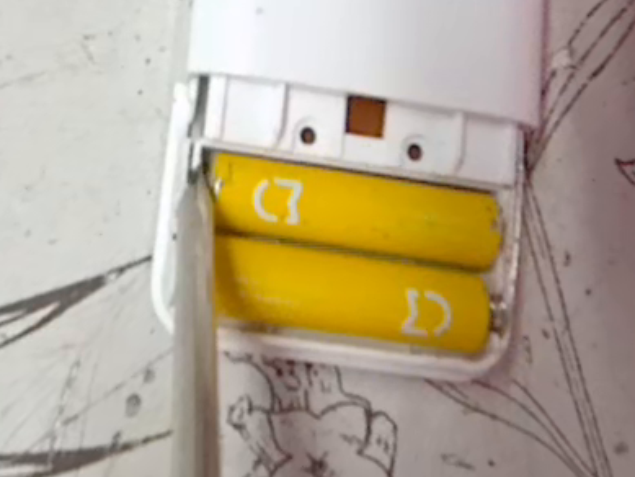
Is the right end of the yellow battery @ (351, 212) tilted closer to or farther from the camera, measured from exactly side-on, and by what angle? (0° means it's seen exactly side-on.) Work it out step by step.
Ends: right (502, 236); left (205, 189)
Axis, left to right (right, down, forward): (0.97, 0.13, 0.23)
Result: farther by 15 degrees
